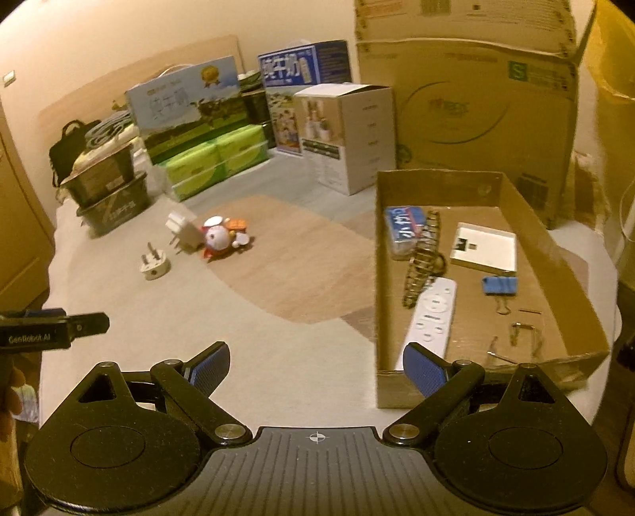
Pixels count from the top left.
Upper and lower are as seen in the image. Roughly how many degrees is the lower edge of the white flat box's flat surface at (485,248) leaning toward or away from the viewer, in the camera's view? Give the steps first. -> Normal (right, down, forward): x=-0.20, y=-0.76, z=-0.62
Result: toward the viewer by 53°
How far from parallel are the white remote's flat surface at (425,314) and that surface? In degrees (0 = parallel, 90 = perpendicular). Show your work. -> Normal (right, down, forward): x=-0.13, y=-0.81, z=-0.57
Other normal: x=-0.20, y=-0.76, z=-0.62
Result: 6°
